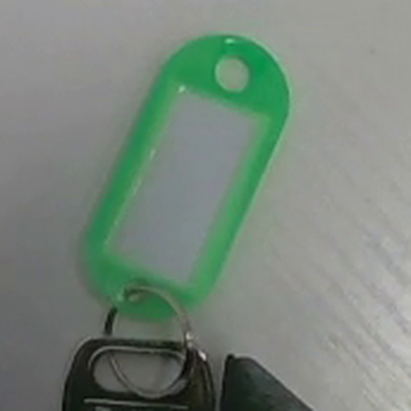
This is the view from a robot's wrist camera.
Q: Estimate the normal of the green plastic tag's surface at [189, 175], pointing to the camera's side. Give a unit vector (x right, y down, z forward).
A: [0.03, -0.09, -1.00]
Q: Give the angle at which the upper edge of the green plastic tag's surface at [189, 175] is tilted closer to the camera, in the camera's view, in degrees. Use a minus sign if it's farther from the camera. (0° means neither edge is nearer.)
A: -7
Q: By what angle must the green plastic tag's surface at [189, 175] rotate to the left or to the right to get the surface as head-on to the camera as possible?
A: Turn it 1 degree left.
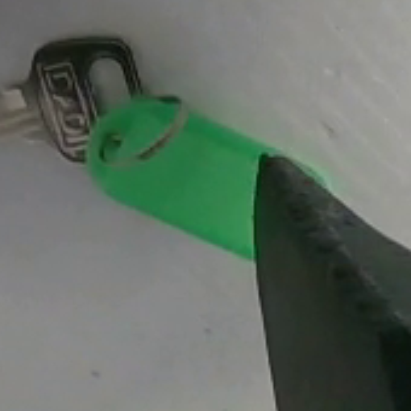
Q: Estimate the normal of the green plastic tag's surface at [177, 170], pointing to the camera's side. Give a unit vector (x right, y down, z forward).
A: [0.01, 0.52, -0.86]
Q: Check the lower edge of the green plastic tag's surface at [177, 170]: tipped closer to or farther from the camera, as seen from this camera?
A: Farther.
